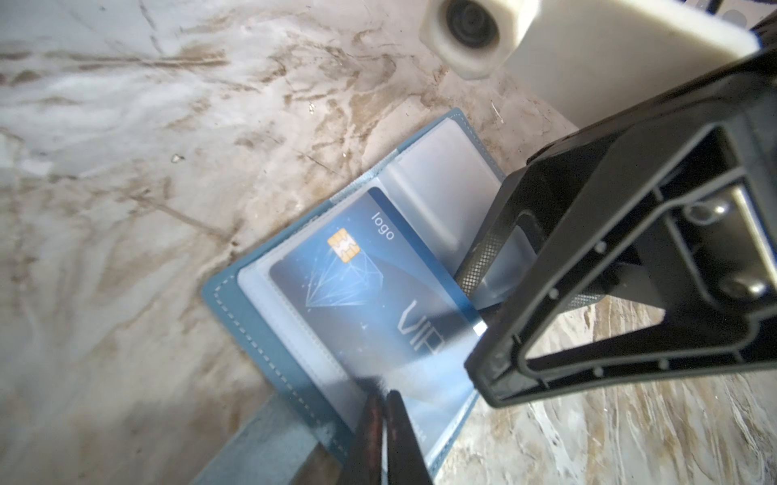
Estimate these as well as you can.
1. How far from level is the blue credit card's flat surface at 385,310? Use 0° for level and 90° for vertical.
9 degrees.
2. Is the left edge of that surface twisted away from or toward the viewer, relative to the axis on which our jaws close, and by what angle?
Toward by 17 degrees.
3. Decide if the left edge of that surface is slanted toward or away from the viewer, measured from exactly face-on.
Toward.
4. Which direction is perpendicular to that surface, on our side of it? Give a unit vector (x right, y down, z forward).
(0.32, -0.26, -0.91)
